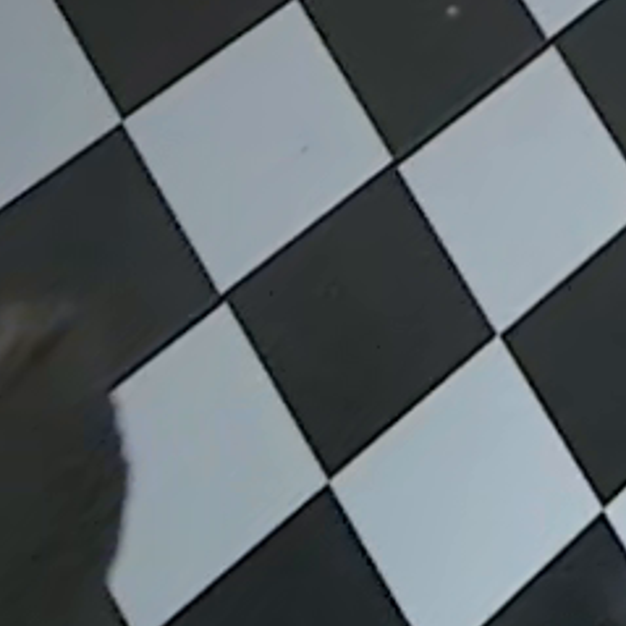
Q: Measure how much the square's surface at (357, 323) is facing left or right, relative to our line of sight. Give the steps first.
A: Normal (right, down, forward): x=-0.03, y=-0.03, z=-1.00
Result: left by 1 degree
